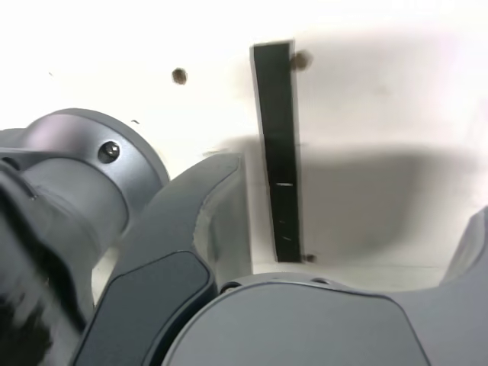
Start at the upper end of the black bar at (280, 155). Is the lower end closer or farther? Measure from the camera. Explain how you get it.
Ends: lower (289, 262); upper (270, 43)
Axis, upper to lower (right, down, forward): x=0.14, y=0.85, z=0.51
Result: farther

